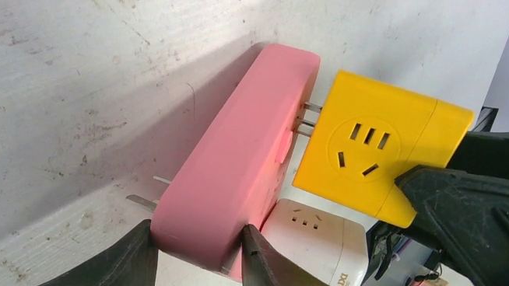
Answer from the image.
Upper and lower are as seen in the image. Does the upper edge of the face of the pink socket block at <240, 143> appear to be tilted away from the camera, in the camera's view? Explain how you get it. Normal (right, down, forward): x=0.16, y=-0.62, z=-0.77
Result: yes
